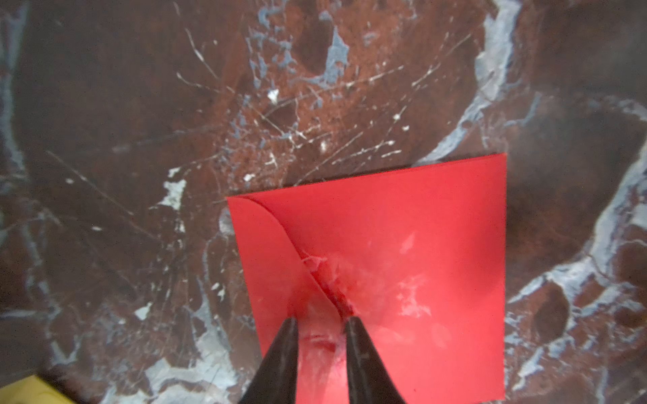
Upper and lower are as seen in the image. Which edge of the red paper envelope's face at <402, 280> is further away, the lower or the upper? Lower.
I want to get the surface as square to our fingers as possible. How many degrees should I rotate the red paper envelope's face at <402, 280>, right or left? Turn it left by 3 degrees.
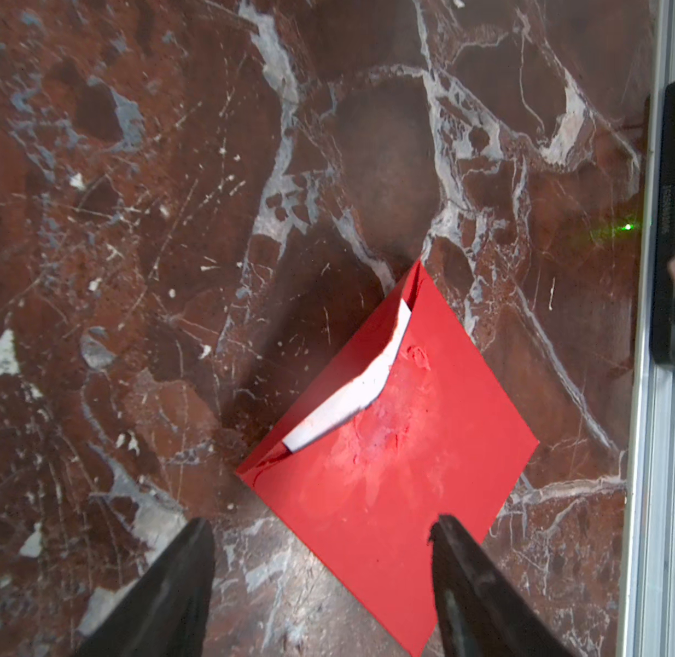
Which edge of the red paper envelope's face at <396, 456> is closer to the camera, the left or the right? Left.
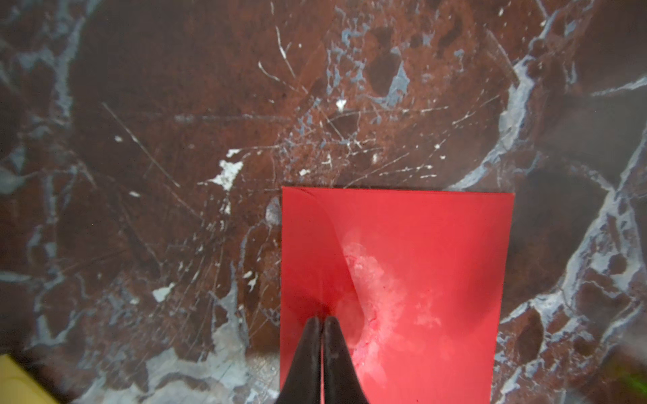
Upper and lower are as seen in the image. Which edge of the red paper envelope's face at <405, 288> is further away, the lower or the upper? Lower.
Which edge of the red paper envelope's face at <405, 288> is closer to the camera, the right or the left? Left.
